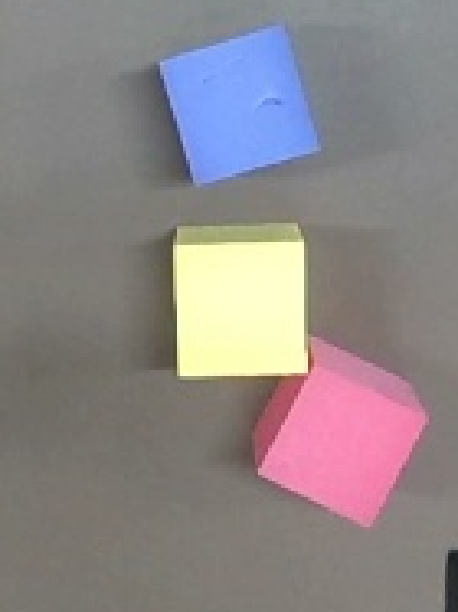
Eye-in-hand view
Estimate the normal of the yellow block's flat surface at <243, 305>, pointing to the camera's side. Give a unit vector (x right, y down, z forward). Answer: x=-0.05, y=0.28, z=-0.96
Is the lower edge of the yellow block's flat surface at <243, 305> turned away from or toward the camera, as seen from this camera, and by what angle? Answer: 16° away
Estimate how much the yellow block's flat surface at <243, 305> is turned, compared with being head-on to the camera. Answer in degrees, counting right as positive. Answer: -2
